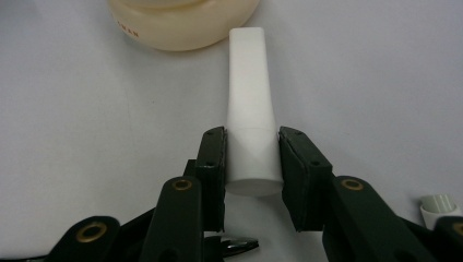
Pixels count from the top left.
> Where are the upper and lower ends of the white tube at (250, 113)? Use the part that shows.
(246, 27) and (254, 196)
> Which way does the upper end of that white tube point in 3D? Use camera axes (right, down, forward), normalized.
[0.00, -0.88, 0.48]
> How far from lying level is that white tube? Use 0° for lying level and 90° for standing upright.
6 degrees.
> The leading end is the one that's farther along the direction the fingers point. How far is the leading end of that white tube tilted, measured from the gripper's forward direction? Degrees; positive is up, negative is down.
43
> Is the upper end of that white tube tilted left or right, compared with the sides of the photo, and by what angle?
Left by 3 degrees.
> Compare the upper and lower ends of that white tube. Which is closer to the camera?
Lower.
